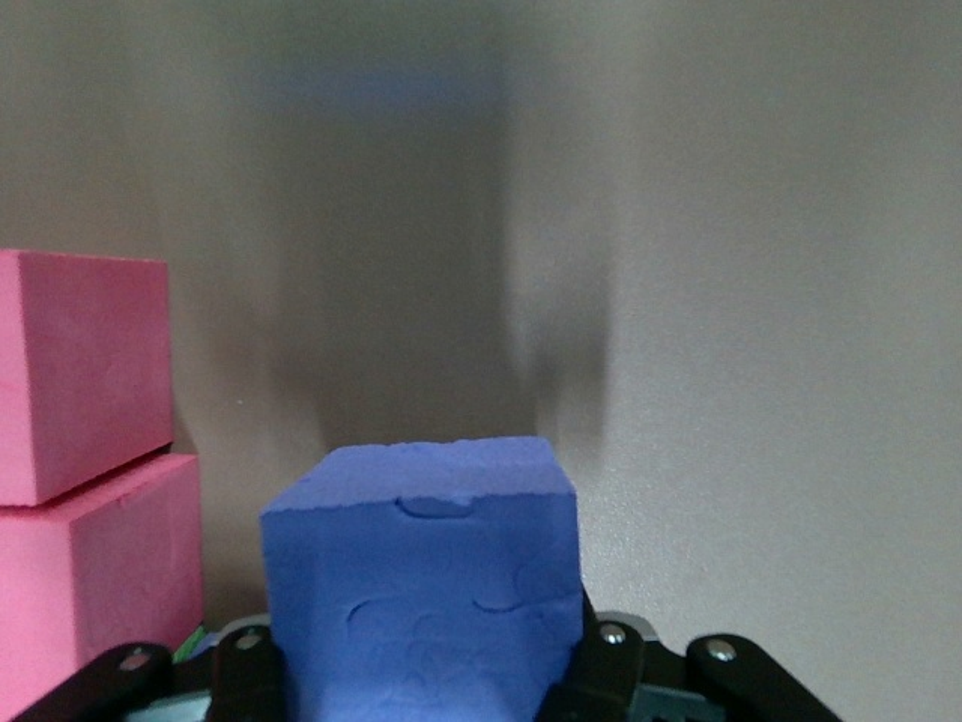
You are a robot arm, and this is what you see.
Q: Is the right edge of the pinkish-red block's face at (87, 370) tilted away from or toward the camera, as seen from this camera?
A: Away.
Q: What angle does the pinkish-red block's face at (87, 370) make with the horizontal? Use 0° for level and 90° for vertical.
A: 89 degrees.
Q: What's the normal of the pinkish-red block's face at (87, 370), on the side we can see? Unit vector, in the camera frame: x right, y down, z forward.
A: x=1.00, y=0.00, z=-0.01
